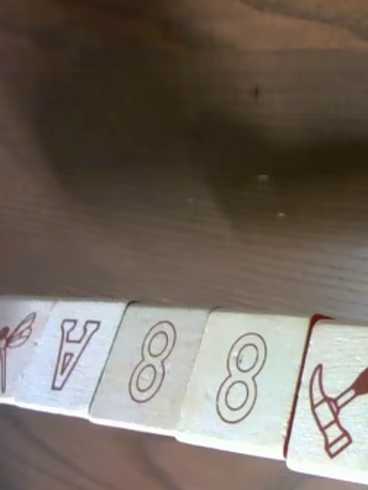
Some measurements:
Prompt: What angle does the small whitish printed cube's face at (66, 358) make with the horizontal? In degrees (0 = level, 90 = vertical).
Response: 30 degrees

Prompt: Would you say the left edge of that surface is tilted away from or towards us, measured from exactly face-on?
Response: away

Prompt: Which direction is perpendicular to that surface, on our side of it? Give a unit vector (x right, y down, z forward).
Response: (-0.75, -0.26, -0.61)

